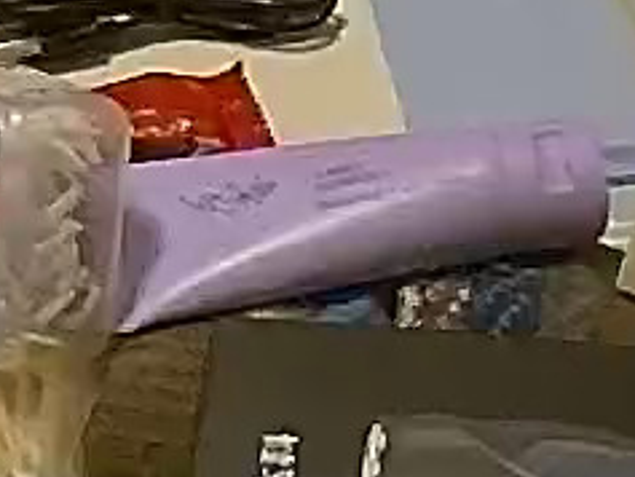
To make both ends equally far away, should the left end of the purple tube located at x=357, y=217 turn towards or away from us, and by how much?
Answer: turn it away from us by 4 degrees
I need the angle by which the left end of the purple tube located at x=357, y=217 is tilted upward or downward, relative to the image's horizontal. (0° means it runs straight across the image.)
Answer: downward by 9 degrees
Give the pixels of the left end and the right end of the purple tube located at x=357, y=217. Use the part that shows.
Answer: x=105, y=261 and x=610, y=178
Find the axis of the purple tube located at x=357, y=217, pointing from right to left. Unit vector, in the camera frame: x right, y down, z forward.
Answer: [-0.99, 0.16, -0.05]
